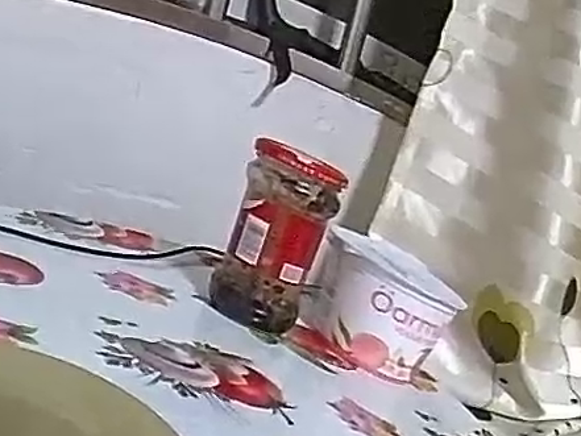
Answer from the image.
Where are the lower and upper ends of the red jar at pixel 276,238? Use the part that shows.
244,325 and 304,152
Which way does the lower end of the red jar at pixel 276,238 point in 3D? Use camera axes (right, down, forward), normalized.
(-0.37, 0.92, 0.15)
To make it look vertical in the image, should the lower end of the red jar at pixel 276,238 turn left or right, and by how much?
Turn it 19 degrees right.
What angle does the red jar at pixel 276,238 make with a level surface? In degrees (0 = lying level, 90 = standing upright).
90 degrees.
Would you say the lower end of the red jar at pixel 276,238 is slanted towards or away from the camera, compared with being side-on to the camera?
Away.
